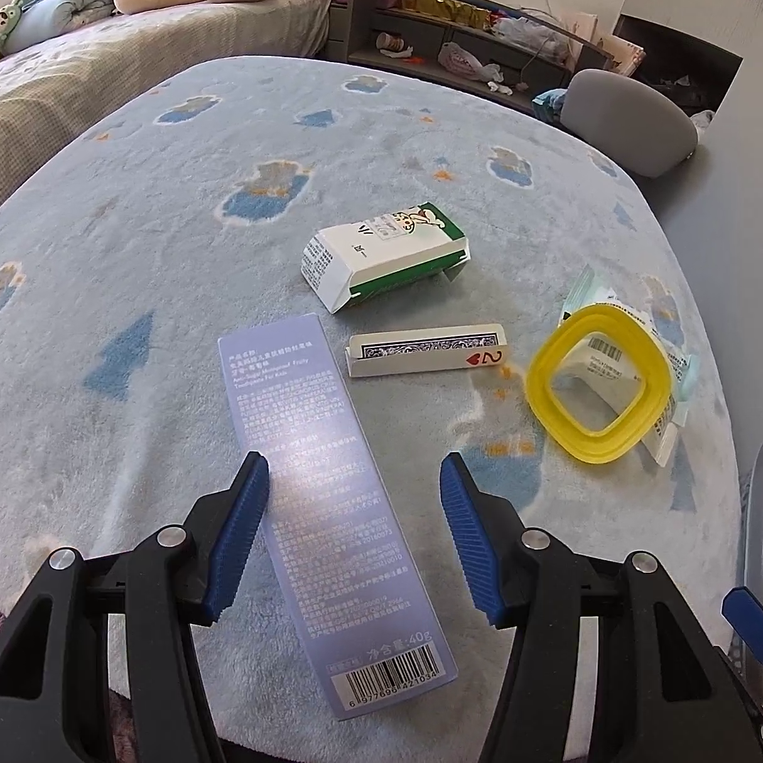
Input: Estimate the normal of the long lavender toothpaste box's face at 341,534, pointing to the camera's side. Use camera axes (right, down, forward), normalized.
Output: x=0.15, y=-0.47, z=-0.87
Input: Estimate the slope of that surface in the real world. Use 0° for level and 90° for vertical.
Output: 3°
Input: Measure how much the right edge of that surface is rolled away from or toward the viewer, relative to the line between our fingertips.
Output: 4° away
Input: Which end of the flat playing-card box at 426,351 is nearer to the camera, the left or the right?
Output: left
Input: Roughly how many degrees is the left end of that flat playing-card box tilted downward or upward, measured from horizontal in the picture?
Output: 4° down
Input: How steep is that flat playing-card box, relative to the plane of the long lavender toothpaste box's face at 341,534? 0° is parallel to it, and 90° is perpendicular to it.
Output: 3°
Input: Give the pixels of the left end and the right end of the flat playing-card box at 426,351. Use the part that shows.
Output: 345,356 and 507,346
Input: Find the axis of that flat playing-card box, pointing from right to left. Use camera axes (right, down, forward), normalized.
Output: x=-0.96, y=0.08, z=-0.27
